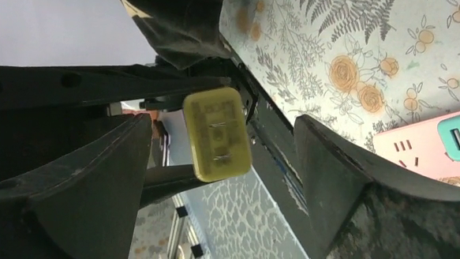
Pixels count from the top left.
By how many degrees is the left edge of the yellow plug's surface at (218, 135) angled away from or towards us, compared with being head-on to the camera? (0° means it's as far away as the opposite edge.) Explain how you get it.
Normal (right, down, forward): [0.08, 0.13, -0.99]
Result: 3 deg towards us

